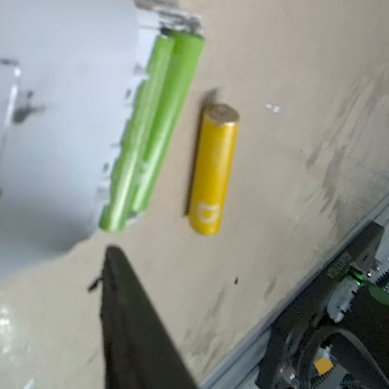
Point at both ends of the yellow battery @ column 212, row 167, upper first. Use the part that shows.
column 220, row 103 and column 204, row 234

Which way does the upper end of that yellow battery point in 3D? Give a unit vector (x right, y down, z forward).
x=0.14, y=-0.77, z=-0.62

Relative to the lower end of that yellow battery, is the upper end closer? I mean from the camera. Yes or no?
yes

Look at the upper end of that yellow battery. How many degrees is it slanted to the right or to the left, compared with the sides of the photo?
right by 7°

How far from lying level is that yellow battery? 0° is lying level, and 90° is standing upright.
3°

